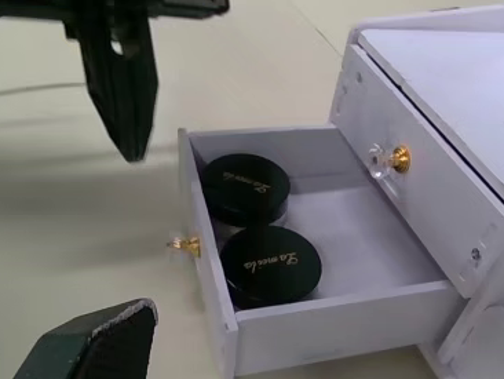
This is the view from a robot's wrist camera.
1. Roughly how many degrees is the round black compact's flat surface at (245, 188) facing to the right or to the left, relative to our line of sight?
Right by 6 degrees.
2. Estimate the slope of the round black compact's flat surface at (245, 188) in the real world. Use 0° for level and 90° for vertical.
5 degrees.
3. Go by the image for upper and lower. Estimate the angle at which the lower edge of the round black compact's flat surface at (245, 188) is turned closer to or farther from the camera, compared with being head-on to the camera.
Closer by 46 degrees.
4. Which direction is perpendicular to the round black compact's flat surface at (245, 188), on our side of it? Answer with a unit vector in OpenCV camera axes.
[0.08, -0.71, -0.70]
